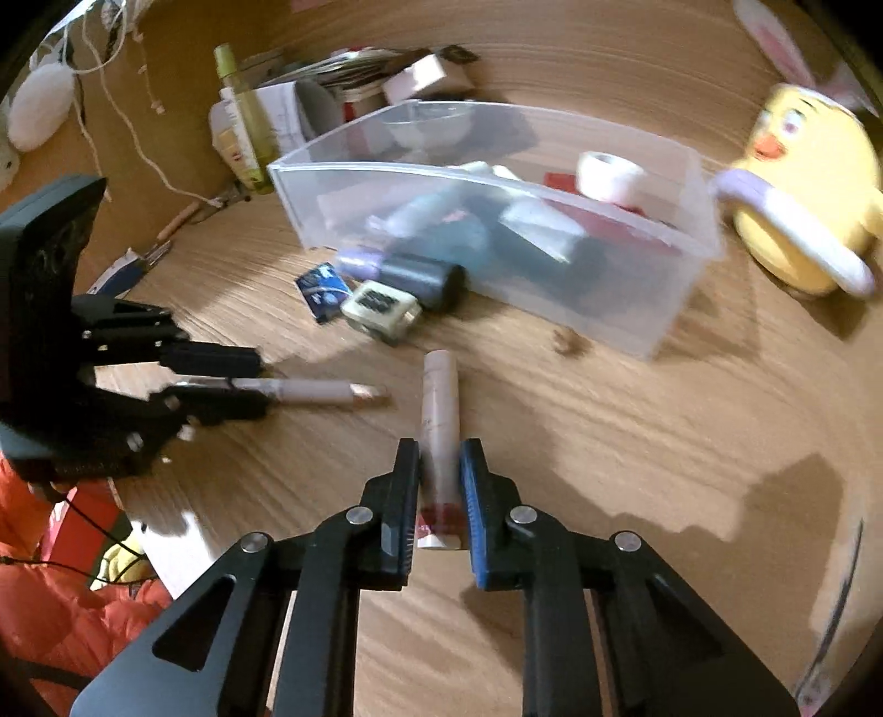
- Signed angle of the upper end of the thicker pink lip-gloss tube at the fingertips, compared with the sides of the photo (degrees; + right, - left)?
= 0
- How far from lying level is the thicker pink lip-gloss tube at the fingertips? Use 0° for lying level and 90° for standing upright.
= 7 degrees.
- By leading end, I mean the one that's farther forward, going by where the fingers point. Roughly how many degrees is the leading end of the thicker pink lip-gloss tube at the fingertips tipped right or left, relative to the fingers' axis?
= 0 degrees.
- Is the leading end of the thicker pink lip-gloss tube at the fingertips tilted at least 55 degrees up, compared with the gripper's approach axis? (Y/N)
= N
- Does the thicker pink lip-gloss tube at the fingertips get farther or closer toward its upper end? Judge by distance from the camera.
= Farther.
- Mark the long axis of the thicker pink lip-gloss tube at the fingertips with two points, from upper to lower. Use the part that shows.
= (x=440, y=350) and (x=441, y=550)
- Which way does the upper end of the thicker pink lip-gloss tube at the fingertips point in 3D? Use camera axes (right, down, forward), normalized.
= [-0.01, -0.71, 0.70]
